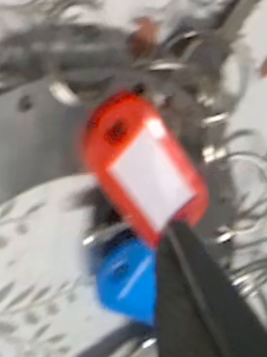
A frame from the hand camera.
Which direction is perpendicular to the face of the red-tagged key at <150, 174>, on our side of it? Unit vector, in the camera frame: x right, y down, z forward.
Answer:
[0.57, 0.50, -0.65]
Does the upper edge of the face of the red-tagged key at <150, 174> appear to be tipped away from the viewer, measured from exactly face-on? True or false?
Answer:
false
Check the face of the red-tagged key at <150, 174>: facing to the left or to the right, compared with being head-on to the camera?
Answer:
right
